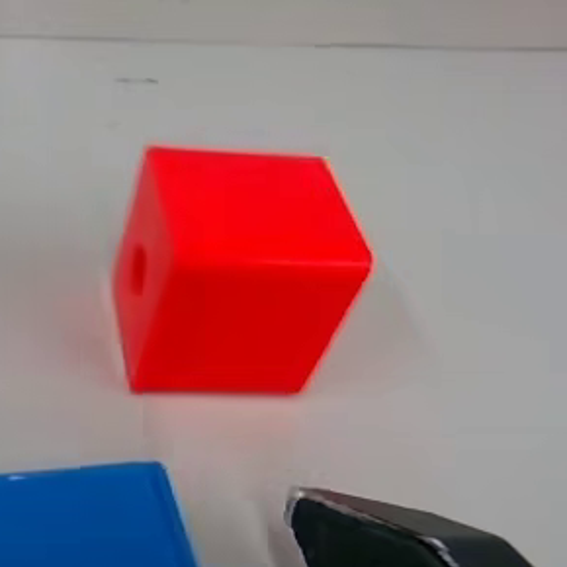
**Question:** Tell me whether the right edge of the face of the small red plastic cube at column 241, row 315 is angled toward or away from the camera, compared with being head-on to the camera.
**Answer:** Away.

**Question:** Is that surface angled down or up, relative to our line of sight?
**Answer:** Down.

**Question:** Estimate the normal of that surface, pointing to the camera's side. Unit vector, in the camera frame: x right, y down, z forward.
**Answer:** [0.26, 0.61, -0.75]

